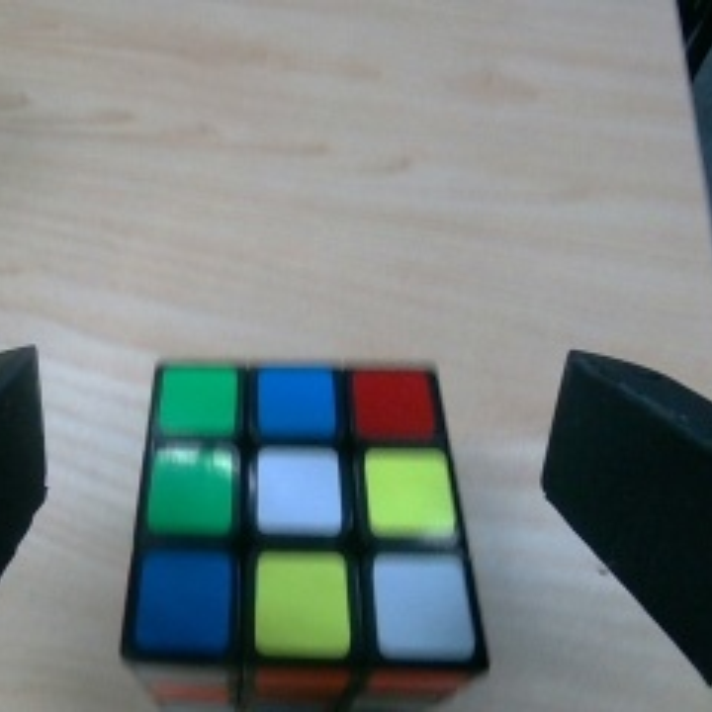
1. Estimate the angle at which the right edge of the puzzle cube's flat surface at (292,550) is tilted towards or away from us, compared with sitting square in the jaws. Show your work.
Normal (right, down, forward): x=0.10, y=-0.60, z=-0.79
Line between the fingertips: x=0.98, y=0.01, z=0.20
Result: 4° towards us.
